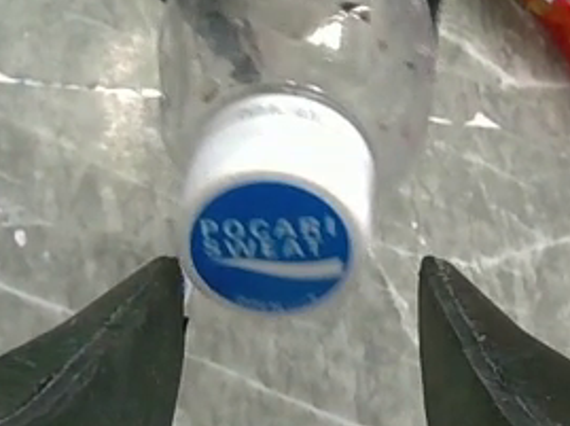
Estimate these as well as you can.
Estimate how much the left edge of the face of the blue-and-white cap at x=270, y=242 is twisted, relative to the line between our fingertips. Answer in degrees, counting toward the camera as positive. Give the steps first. Normal (right, down, forward): [-0.13, 0.50, -0.85]
Line between the fingertips: [1.00, 0.00, -0.06]
Result: -4
